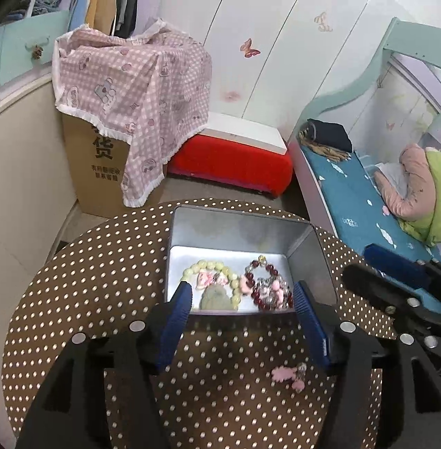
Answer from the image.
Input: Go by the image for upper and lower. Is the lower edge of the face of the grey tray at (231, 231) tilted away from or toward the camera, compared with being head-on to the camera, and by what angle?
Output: Away by 54°.
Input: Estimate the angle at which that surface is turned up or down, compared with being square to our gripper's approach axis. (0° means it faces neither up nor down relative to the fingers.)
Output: Down by 38°.
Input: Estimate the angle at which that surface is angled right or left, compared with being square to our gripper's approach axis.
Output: Right by 7°.
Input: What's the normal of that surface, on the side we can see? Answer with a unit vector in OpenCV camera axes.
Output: [0.04, 0.78, -0.62]
